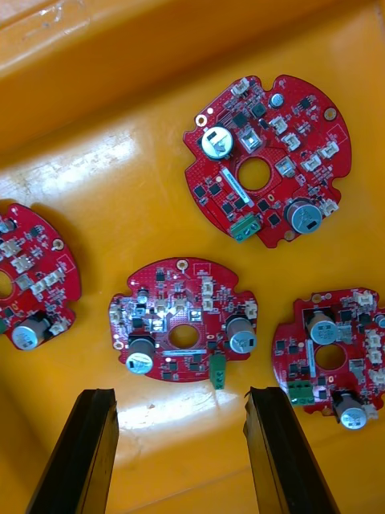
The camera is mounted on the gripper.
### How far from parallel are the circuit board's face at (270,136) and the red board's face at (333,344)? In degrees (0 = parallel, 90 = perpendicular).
5°.

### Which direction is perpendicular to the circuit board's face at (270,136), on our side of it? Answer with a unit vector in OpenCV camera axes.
(-0.08, 0.32, -0.94)

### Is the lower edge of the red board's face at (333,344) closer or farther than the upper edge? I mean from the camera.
Farther.

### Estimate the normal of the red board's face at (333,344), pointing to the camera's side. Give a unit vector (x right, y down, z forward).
(-0.13, 0.26, -0.96)

